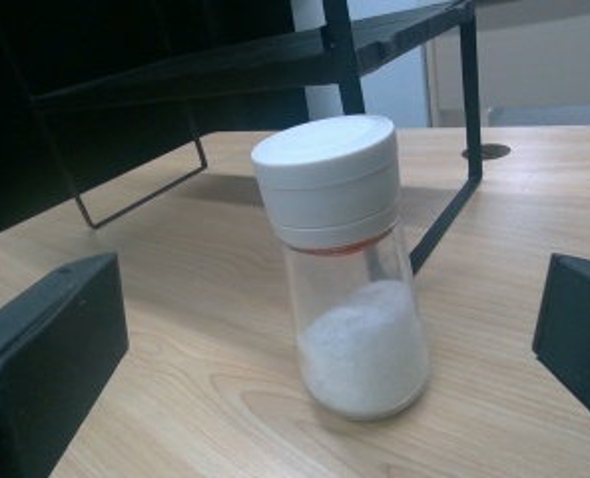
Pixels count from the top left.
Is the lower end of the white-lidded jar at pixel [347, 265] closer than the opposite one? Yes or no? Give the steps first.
Ends: lower [370, 419]; upper [324, 119]
Axis, upper to lower (right, down, forward): (0.19, 0.86, 0.47)
Result: no

